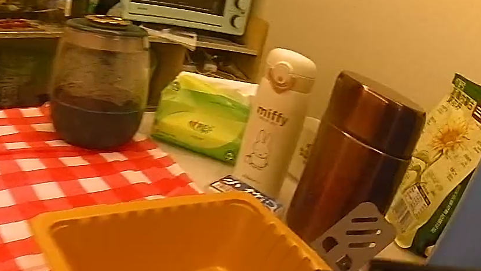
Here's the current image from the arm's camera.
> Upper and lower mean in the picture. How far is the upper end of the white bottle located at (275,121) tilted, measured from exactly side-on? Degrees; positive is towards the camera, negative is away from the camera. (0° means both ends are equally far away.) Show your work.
Ends: upper (294,51); lower (254,191)
Axis, lower to upper (right, down, forward): [0.26, -0.91, -0.32]
Result: 16
